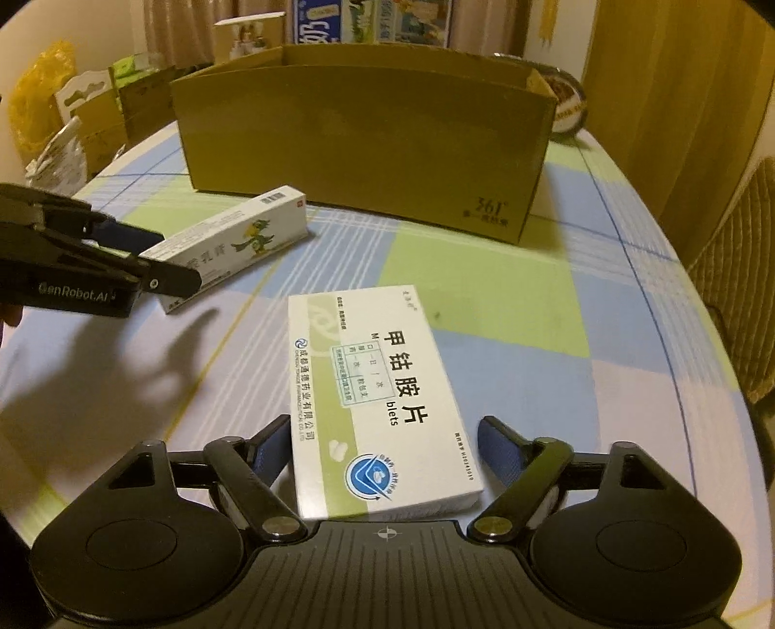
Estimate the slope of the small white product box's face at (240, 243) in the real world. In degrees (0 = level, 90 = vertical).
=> 88°
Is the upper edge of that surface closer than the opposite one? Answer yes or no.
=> yes
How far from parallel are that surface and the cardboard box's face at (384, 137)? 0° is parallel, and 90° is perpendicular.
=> 60°
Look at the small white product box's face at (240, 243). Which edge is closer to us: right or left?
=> left
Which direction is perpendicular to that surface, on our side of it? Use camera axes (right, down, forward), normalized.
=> x=0.69, y=0.53, z=-0.49
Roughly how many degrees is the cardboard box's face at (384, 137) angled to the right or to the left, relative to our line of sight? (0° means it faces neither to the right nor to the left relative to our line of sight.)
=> 18° left
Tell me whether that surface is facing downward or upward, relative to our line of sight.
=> down
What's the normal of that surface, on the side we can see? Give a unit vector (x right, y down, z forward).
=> x=-0.29, y=0.70, z=-0.65
